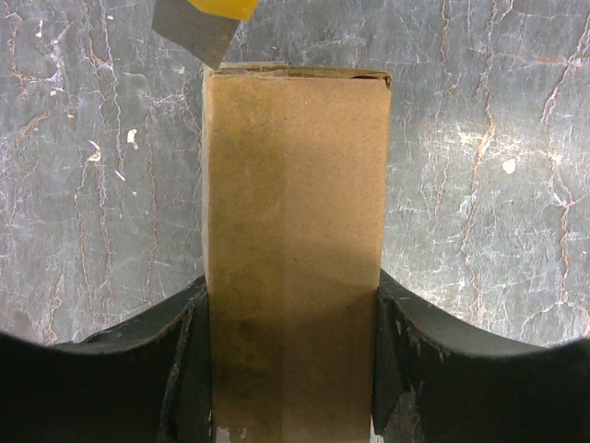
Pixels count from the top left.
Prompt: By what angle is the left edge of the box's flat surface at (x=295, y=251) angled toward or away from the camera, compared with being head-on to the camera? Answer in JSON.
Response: {"direction": "toward", "degrees": 1}

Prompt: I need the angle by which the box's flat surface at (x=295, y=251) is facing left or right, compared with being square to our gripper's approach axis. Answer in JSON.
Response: {"direction": "right", "degrees": 2}

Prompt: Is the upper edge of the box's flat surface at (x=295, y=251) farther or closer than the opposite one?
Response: closer

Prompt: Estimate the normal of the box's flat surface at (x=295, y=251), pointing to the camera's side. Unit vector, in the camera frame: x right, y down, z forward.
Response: (0.01, 0.16, -0.99)

